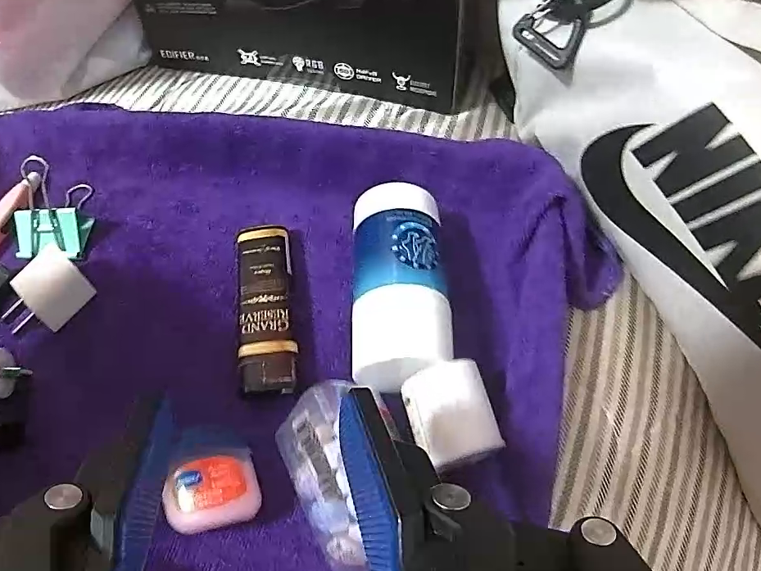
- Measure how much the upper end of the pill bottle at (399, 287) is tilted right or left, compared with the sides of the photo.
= 0 degrees
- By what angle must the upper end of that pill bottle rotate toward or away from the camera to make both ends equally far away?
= turn it toward the camera by 32 degrees
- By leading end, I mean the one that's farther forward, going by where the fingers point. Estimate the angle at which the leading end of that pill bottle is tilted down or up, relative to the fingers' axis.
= up by 44 degrees
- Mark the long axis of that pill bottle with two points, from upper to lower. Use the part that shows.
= (397, 182) and (396, 392)
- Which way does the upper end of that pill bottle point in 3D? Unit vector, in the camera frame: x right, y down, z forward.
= (0.02, -0.86, 0.51)
